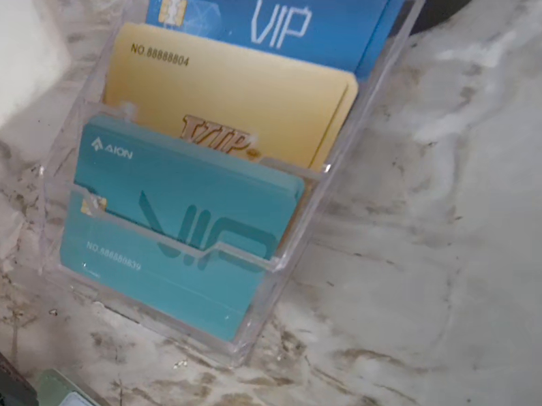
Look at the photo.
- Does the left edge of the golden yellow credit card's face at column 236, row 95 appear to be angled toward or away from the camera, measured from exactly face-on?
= away from the camera
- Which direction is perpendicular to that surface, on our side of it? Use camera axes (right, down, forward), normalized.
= (-0.13, -0.03, -0.99)
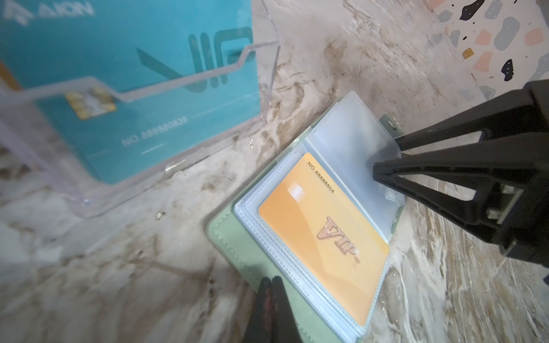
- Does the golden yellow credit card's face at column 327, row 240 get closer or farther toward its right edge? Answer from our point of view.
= farther
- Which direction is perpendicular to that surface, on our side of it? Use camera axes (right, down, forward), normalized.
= (0.43, -0.33, -0.84)
